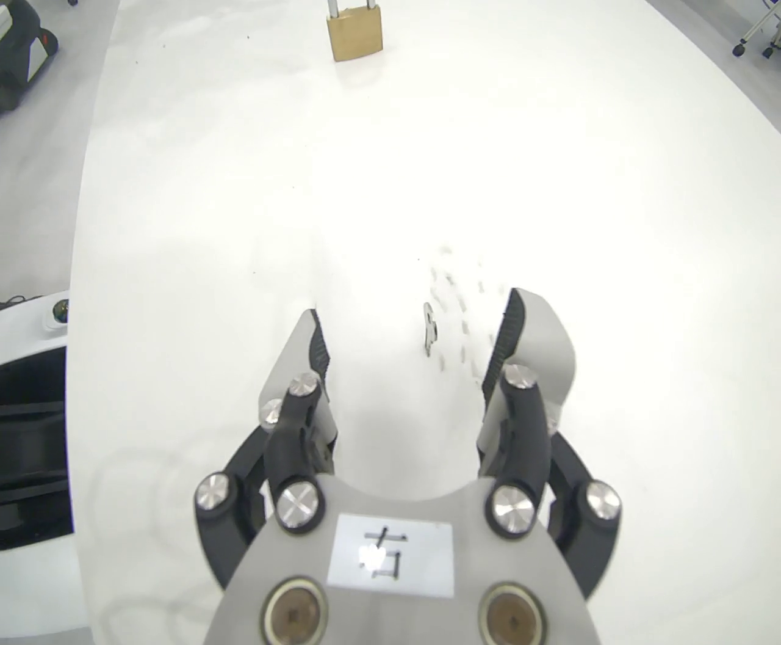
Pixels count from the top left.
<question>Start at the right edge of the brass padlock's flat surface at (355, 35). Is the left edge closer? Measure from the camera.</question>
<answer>Yes.</answer>
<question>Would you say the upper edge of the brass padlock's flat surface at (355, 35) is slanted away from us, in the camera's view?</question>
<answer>No.</answer>
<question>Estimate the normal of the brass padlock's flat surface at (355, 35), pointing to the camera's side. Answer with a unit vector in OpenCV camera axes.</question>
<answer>x=0.29, y=0.87, z=-0.40</answer>
